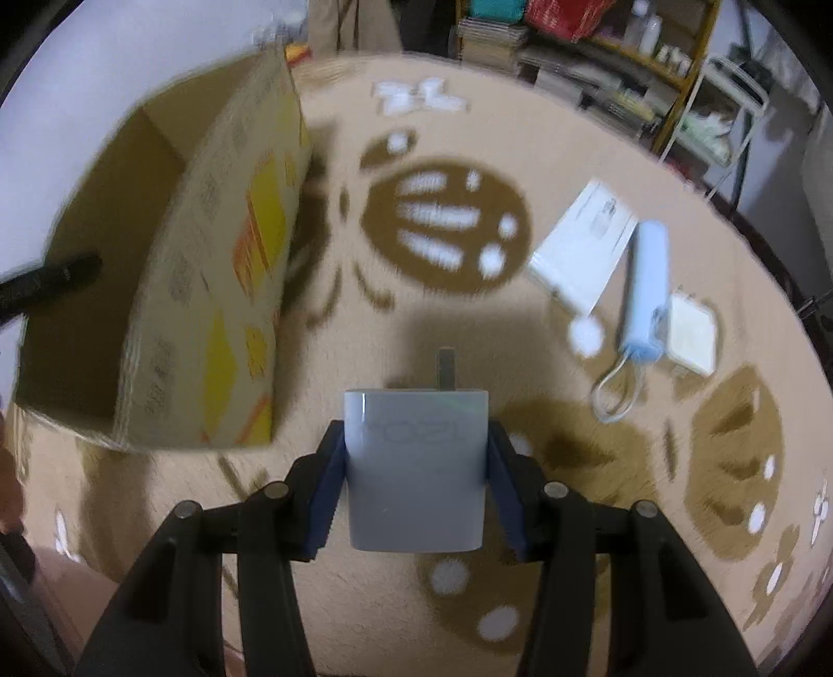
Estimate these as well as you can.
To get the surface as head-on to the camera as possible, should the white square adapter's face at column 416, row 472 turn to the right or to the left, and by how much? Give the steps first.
Normal (right, down, forward): (-0.01, -0.14, -0.99)
Result: 0 degrees
